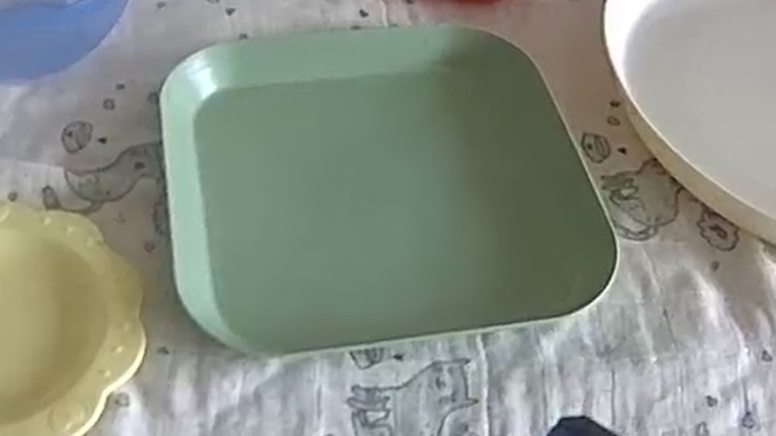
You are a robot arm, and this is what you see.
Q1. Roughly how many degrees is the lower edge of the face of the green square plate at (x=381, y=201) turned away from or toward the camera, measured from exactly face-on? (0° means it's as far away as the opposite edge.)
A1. toward by 41°

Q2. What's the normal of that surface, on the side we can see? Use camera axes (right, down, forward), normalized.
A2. x=0.07, y=-0.64, z=-0.77

